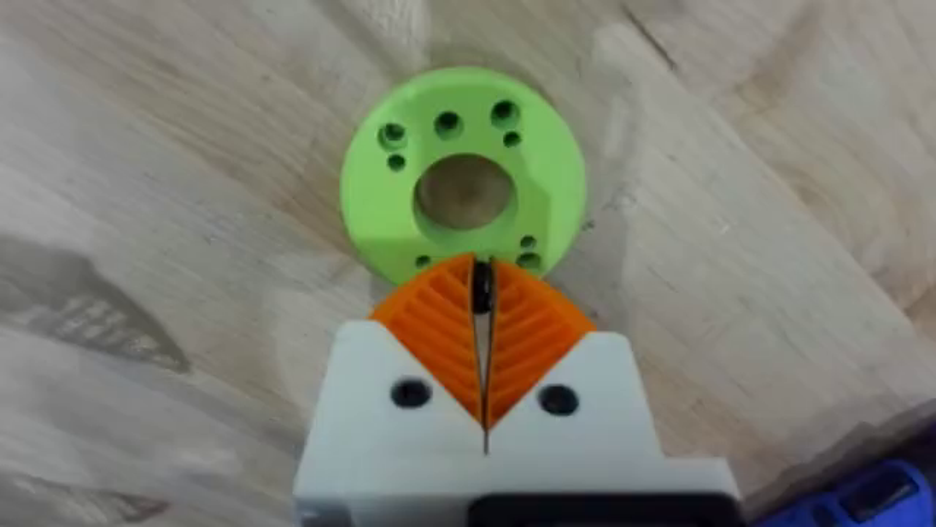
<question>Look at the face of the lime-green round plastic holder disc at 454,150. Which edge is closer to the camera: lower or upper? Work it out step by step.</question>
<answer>Normal (right, down, forward): [0.04, 0.51, -0.86]
Result: upper</answer>
